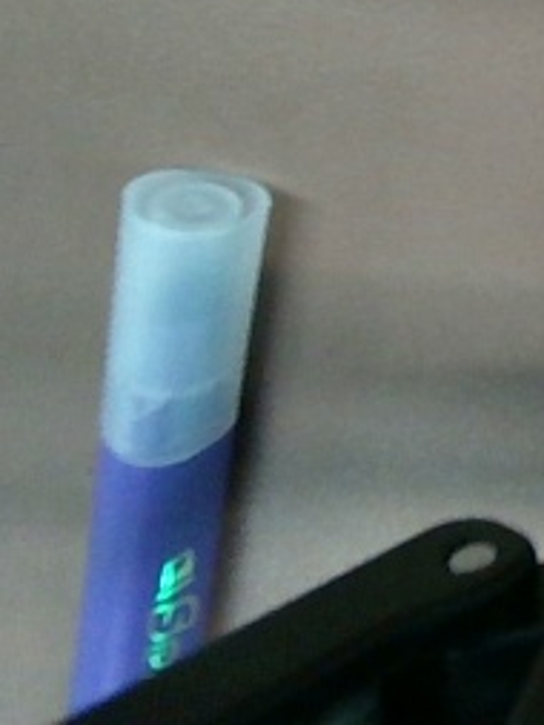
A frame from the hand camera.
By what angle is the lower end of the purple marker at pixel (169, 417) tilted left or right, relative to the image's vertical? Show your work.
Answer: Ends: lower (133, 699); upper (197, 170)
Result: Left by 7 degrees.
